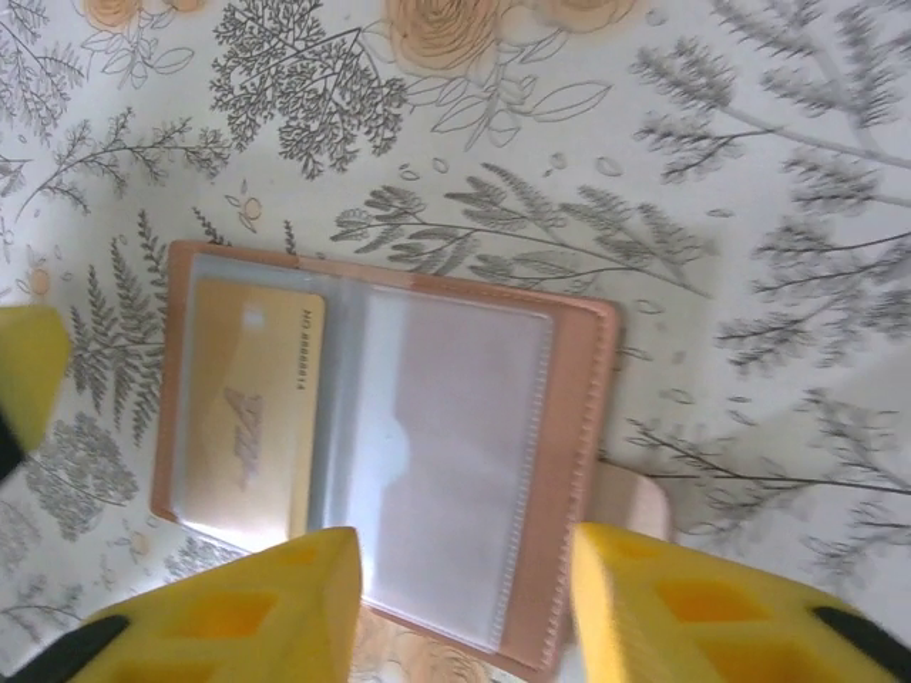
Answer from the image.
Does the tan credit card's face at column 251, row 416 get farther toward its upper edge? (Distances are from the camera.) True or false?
False
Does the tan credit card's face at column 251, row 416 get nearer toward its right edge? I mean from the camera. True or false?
True
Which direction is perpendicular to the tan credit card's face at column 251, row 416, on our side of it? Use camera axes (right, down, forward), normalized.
(-0.49, 0.07, -0.87)
